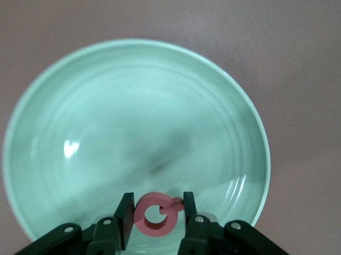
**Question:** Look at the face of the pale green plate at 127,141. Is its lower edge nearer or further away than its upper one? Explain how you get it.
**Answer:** Normal (right, down, forward): x=0.01, y=0.19, z=-0.98
Result: further away

